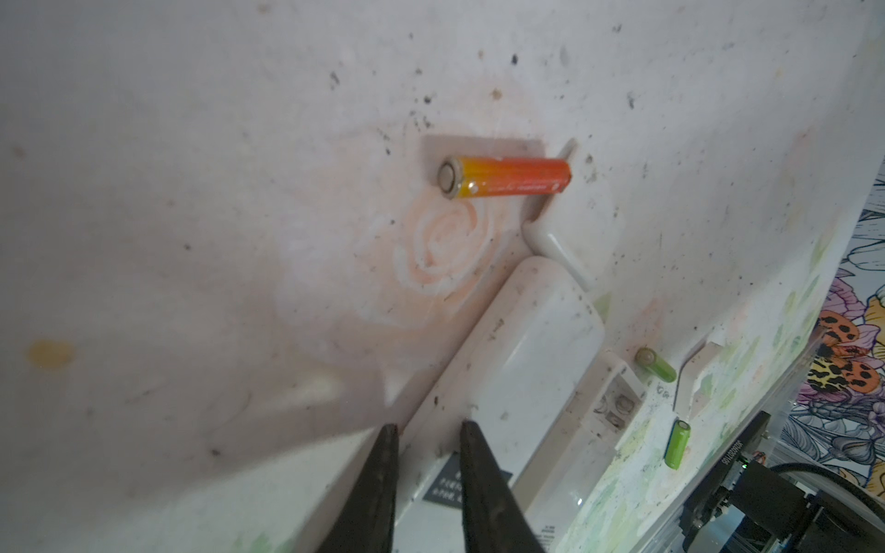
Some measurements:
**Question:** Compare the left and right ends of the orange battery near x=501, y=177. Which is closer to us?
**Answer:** left

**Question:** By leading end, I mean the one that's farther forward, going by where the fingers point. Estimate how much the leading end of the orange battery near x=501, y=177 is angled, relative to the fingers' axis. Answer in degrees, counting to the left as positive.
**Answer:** -62

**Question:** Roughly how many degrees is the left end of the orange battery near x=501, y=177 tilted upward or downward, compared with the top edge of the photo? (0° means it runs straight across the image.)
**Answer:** 0 degrees

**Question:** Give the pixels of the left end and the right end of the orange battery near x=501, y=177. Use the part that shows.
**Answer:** x=437, y=177 and x=571, y=177

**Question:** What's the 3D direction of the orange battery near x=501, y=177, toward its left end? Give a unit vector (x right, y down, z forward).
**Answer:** x=-0.86, y=0.14, z=-0.50

